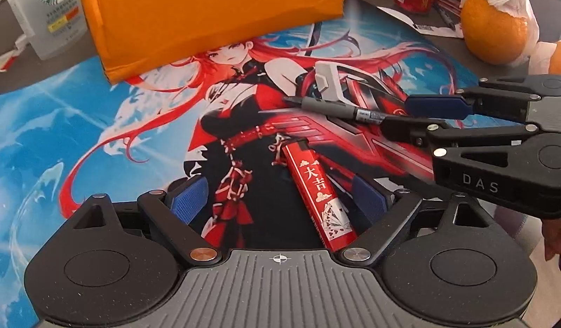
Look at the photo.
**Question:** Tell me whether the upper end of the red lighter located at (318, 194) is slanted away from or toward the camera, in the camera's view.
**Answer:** Away.

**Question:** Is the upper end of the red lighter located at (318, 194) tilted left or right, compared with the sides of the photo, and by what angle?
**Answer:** Left by 27 degrees.

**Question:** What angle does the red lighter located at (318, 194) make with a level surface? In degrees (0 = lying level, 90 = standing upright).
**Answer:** 0 degrees.

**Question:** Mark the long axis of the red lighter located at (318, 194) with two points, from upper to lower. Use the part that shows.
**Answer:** (291, 141) and (345, 246)

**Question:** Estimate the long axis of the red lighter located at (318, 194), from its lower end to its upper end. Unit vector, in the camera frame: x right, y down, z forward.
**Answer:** [-0.35, -0.79, 0.50]

